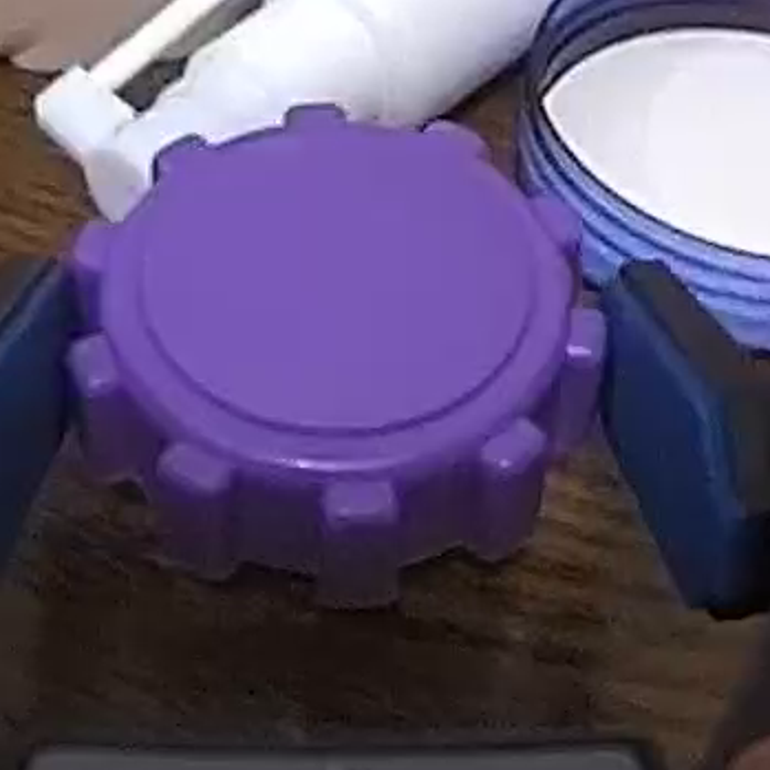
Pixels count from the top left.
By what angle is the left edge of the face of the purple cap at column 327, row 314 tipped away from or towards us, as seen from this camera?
3° towards us
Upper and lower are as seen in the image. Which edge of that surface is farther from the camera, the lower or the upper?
The upper edge
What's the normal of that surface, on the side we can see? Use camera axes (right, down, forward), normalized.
x=0.06, y=-0.55, z=-0.83
